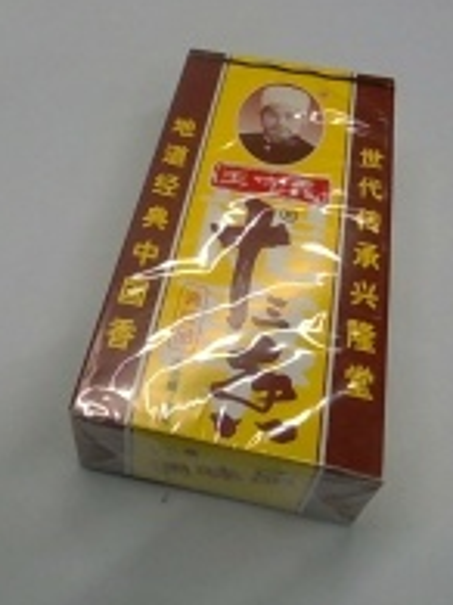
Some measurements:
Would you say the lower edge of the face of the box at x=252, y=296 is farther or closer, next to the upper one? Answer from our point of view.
Closer.

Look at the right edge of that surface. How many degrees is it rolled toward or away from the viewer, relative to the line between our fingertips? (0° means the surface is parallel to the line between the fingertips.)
0°.

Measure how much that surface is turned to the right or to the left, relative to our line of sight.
To the right by 10°.

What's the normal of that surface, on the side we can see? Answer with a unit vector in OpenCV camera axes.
[0.10, -0.58, -0.81]

